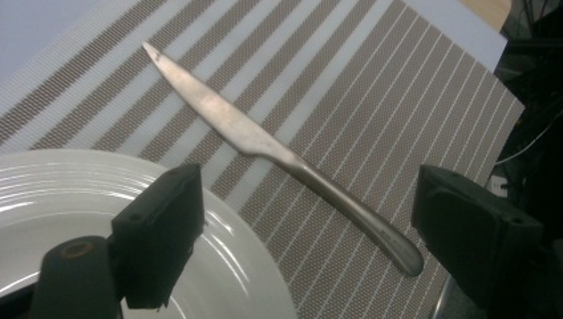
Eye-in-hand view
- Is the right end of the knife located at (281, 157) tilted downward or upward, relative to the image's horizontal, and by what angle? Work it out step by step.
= Ends: right (426, 264); left (136, 50)
Result: Down by 36°.
